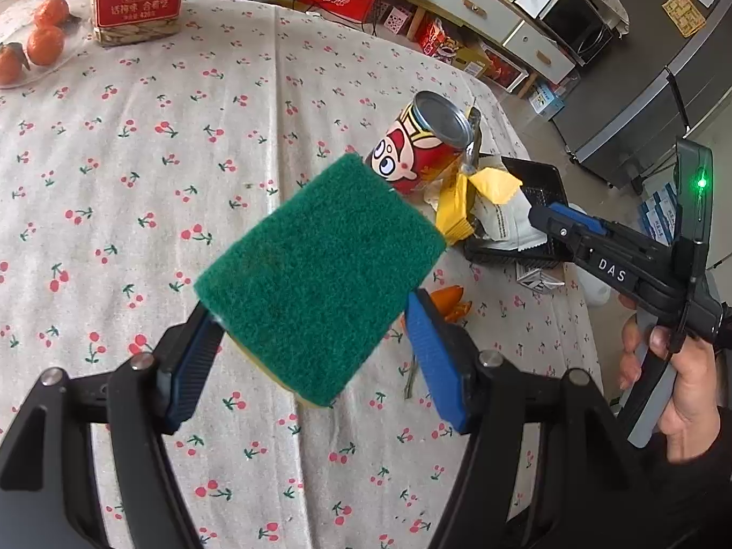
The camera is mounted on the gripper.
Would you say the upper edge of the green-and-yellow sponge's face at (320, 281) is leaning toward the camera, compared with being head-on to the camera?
No

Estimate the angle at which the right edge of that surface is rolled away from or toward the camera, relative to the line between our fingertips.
15° away from the camera

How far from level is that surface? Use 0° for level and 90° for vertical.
5°

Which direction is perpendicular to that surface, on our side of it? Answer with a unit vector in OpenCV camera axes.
[0.41, -0.30, -0.86]

